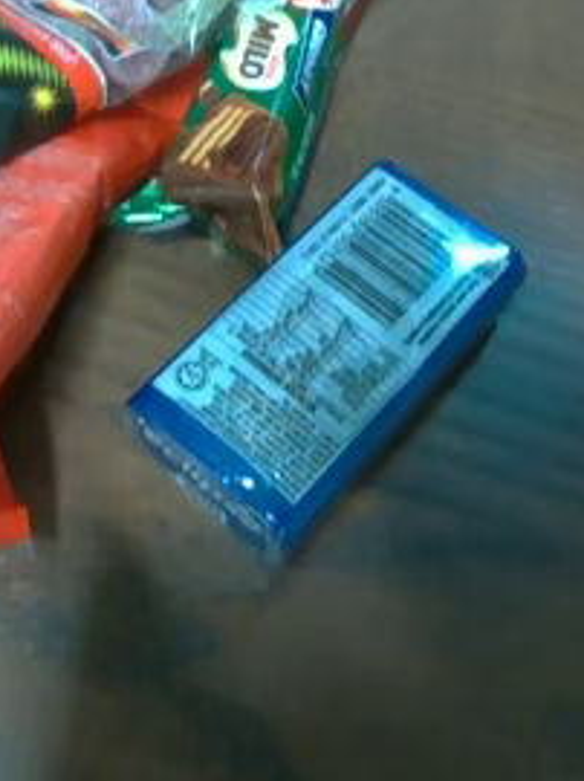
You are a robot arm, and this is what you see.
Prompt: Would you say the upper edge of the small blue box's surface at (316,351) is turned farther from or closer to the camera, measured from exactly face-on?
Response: farther

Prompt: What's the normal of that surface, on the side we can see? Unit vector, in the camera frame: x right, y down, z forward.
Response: (0.09, -0.39, -0.92)

